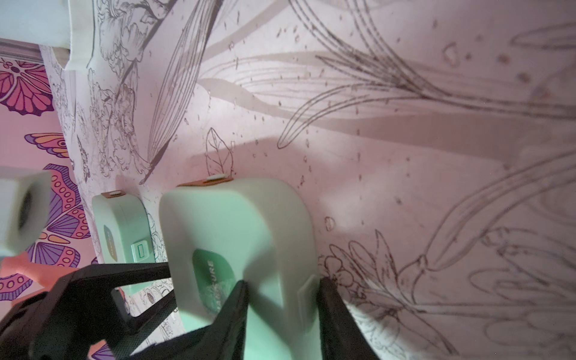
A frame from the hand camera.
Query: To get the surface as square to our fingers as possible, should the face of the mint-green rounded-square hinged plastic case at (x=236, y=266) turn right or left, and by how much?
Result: Turn it 37° right
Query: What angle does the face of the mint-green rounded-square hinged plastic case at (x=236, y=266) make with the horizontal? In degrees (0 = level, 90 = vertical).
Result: 0°
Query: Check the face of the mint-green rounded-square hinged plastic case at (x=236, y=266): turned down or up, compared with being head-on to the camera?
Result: Down
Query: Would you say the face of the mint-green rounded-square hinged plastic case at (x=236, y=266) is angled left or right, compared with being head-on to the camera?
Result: Left
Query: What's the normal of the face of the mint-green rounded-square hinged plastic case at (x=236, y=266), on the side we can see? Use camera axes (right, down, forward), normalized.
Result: [-0.58, 0.19, -0.79]
